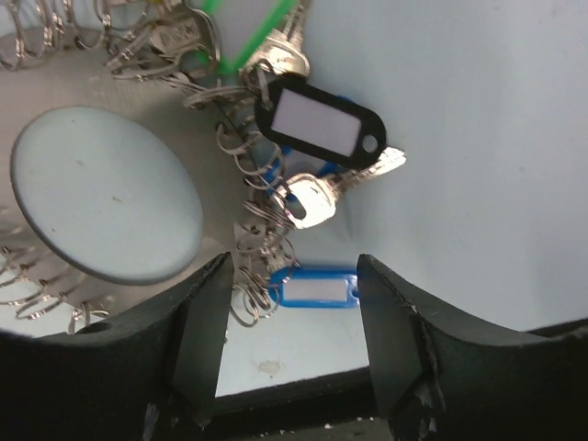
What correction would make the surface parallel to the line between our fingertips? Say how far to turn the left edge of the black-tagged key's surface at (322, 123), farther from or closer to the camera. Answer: Turn it 1 deg closer to the camera.
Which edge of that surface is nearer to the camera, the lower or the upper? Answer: The upper edge.
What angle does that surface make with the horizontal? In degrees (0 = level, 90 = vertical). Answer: 5 deg.
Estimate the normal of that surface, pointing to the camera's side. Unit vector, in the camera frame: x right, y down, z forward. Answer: x=-0.04, y=0.39, z=-0.92
